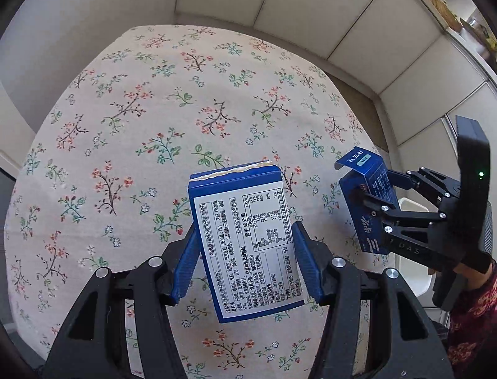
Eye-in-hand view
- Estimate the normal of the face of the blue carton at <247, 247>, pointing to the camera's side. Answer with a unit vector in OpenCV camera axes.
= (0.12, -0.11, -0.99)
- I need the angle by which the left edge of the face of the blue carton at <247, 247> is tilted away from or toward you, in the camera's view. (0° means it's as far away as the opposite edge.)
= 7 degrees toward me
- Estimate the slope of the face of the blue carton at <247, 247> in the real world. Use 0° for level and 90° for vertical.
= 15 degrees
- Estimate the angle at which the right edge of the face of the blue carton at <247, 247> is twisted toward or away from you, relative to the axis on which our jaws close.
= 6 degrees away from me
